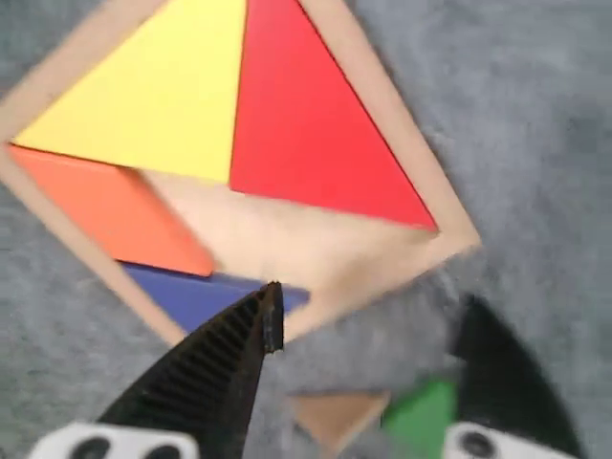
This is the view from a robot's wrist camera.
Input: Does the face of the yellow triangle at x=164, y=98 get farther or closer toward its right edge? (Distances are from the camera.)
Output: Closer
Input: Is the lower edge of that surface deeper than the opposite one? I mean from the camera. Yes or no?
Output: Yes
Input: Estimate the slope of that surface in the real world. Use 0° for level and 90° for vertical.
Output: 1 deg
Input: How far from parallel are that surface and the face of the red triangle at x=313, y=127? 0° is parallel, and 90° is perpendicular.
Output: 1 deg
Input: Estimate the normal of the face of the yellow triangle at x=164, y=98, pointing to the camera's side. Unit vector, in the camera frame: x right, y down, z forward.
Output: [-0.07, 0.44, -0.89]
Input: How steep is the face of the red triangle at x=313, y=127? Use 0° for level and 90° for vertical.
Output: 1 deg
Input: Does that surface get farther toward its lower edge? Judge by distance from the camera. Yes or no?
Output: Yes
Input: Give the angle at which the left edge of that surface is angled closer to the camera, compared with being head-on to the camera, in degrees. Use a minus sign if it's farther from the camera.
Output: -3
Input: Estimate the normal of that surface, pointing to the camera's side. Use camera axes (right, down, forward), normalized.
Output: [-0.06, 0.43, -0.90]
